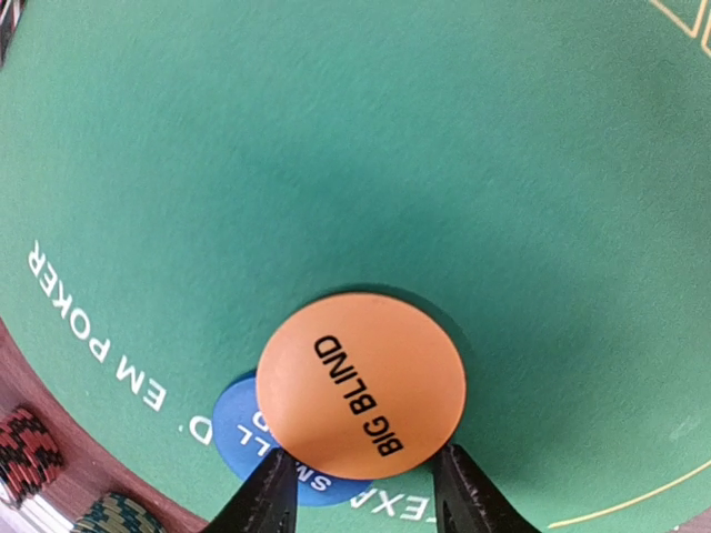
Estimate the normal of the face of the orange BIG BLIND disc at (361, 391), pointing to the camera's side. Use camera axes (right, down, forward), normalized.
x=-0.10, y=0.13, z=-0.99

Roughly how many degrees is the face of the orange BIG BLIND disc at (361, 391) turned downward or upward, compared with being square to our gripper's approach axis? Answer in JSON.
{"direction": "up", "degrees": 17}

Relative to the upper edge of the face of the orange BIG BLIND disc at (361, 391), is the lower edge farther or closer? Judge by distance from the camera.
farther

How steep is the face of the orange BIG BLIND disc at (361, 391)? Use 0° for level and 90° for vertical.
6°

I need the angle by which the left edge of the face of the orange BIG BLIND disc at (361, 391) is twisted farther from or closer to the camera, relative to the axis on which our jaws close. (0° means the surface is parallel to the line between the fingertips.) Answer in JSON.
{"direction": "farther", "degrees": 4}

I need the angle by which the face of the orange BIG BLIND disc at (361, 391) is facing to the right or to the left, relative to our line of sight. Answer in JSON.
{"direction": "left", "degrees": 5}

